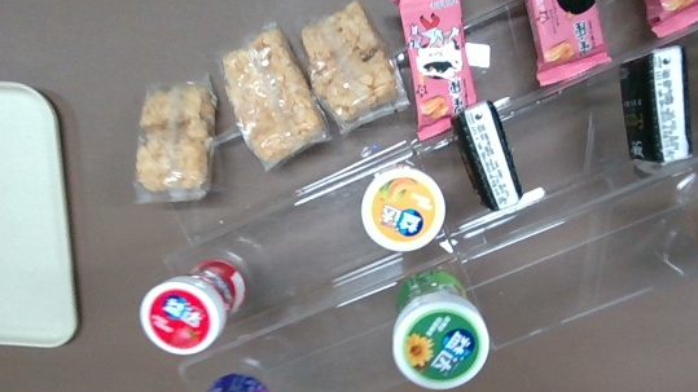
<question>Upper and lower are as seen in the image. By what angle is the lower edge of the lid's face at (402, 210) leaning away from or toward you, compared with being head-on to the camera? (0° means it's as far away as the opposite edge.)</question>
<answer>7 degrees away from me.</answer>
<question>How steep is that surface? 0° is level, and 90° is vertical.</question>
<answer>1 degree.</answer>
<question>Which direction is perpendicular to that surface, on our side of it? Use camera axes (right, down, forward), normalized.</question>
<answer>(-0.08, 0.09, -0.99)</answer>
